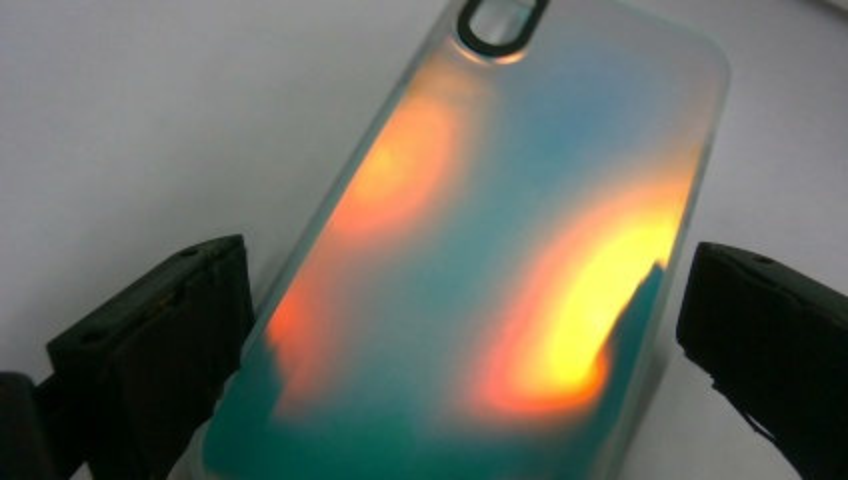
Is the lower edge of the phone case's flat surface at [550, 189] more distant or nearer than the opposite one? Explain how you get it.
Normal (right, down, forward): [0.10, -0.32, -0.94]
Result: nearer
